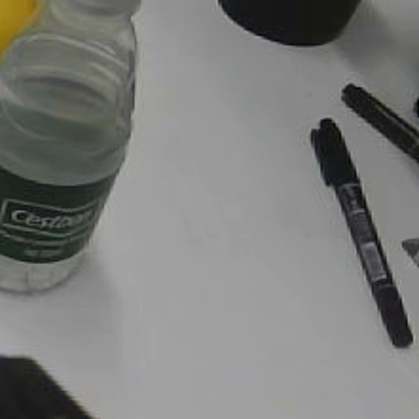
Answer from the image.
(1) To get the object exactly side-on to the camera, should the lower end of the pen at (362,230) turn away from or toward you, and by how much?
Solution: turn it away from me by 36 degrees
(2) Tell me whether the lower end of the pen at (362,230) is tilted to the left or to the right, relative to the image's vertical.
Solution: right
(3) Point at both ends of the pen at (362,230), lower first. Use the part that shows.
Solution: (406,346) and (320,120)
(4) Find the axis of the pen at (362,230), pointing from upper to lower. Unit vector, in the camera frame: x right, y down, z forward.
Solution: x=0.17, y=0.76, z=-0.62
